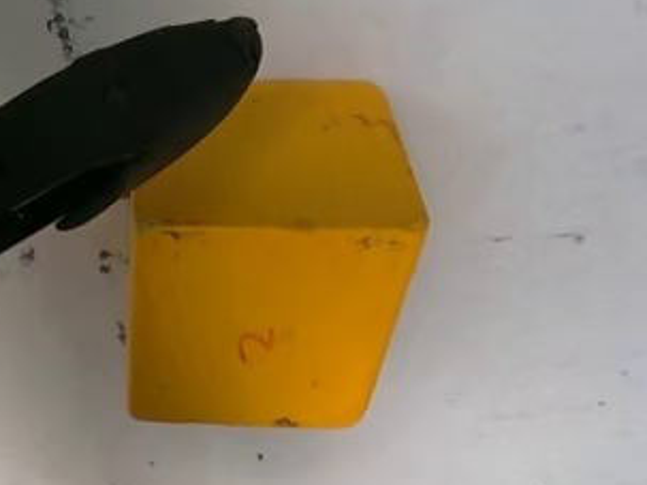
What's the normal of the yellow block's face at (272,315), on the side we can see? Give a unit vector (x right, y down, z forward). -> [0.16, 0.57, -0.80]
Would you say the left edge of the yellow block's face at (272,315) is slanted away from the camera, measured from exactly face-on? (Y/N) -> N
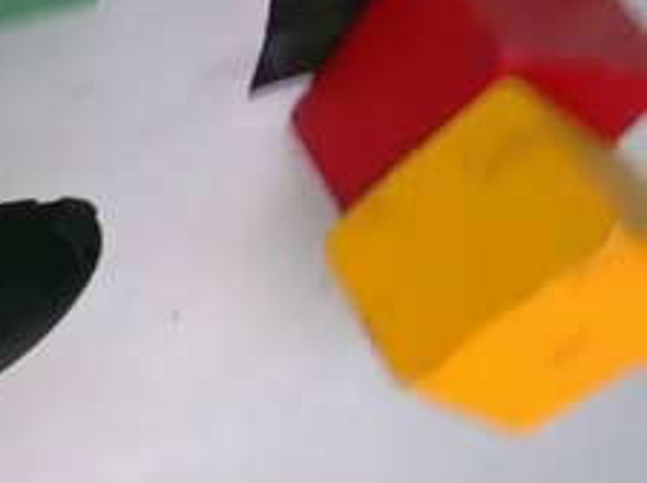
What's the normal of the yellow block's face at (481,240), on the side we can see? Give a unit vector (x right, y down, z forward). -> [-0.56, -0.29, -0.77]
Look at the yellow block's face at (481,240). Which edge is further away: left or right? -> The left edge
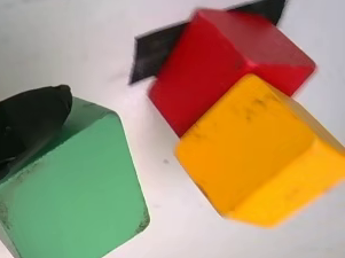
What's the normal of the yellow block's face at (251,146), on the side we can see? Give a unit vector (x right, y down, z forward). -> [-0.54, -0.22, -0.82]
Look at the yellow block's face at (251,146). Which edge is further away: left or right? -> The left edge
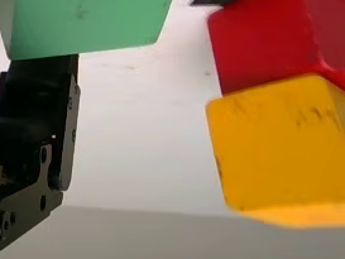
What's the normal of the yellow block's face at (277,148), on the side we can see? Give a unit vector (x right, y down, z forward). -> [-0.52, -0.16, -0.84]
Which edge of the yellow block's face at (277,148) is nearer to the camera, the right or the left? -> The right edge
